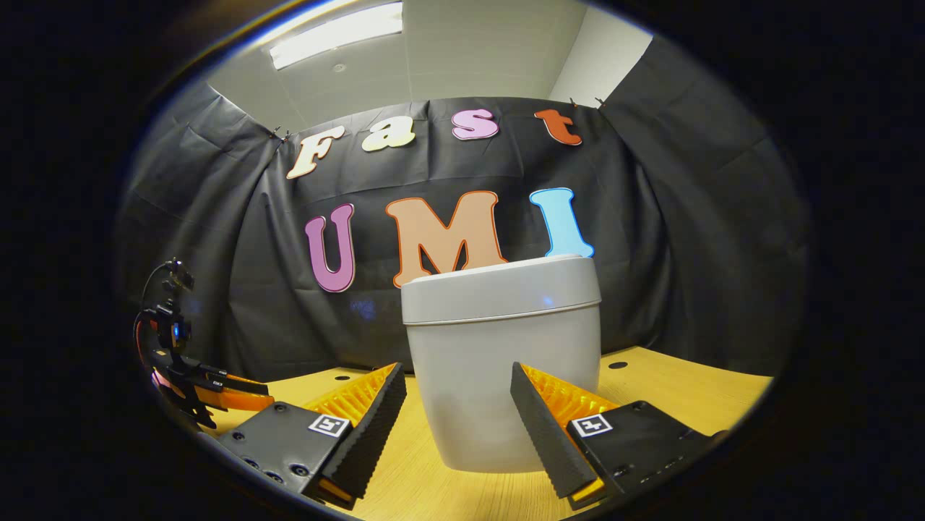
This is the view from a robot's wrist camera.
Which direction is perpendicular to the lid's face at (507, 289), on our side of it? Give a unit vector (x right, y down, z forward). x=-0.23, y=-0.14, z=-0.96
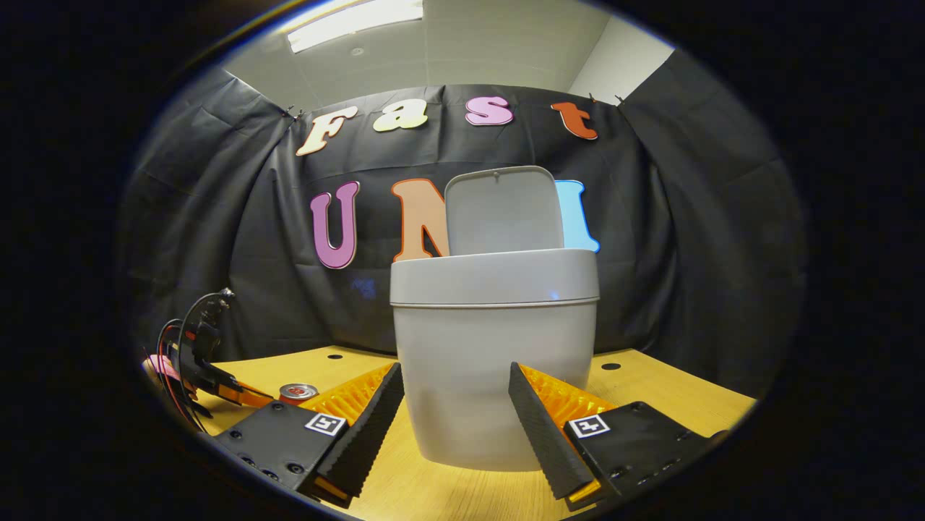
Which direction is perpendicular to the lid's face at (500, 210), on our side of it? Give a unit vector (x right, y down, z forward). x=-0.30, y=0.02, z=-0.95
